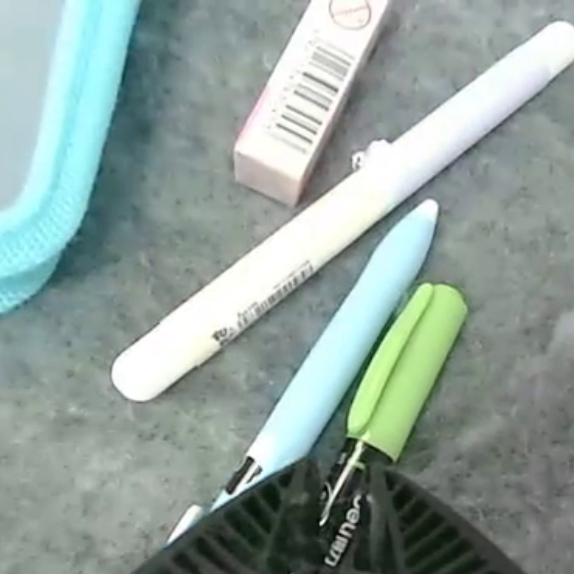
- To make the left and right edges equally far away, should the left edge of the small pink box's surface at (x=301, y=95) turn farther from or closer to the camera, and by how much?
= Turn it 23 degrees farther from the camera.
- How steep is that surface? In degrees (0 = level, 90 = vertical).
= 19 degrees.
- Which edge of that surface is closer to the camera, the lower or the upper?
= The lower edge.
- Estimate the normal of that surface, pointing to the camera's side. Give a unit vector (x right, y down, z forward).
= [0.34, -0.15, -0.93]
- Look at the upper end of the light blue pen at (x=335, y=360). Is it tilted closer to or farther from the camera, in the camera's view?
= Farther from the camera.
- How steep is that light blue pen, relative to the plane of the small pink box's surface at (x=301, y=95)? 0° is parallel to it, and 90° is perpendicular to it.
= 2 degrees.
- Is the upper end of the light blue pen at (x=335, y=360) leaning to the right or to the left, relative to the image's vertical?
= To the right.
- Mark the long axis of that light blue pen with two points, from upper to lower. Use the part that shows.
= (x=437, y=203) and (x=231, y=519)
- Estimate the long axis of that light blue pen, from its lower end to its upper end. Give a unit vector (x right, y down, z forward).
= [0.54, -0.76, 0.36]
